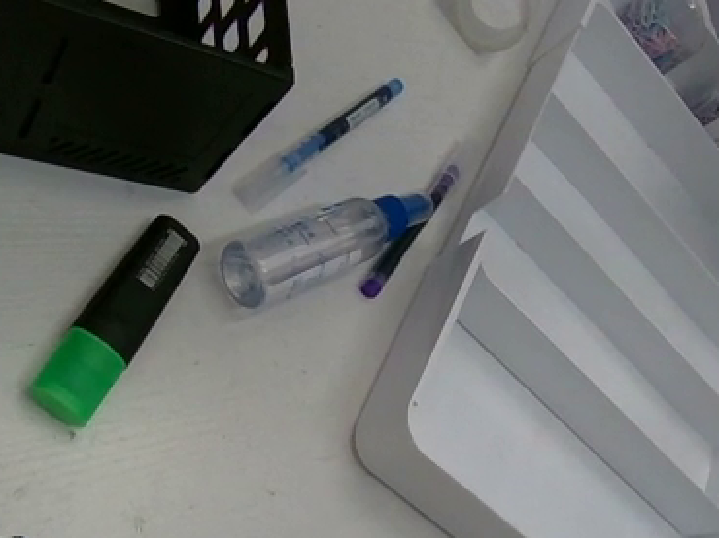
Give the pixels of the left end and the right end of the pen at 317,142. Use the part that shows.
238,201 and 401,80
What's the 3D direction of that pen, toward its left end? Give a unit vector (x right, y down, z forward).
x=-0.56, y=0.50, z=-0.66
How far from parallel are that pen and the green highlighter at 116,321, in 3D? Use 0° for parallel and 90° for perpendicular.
16 degrees.
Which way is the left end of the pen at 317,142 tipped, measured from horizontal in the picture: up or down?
Down.
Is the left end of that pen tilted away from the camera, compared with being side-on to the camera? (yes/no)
No.
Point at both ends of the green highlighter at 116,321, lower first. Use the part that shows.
50,415 and 182,226
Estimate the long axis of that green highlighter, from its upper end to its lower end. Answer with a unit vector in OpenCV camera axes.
x=-0.34, y=0.65, z=-0.68
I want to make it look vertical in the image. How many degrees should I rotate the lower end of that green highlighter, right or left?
Turn it 35 degrees right.
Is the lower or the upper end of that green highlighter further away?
The upper end.
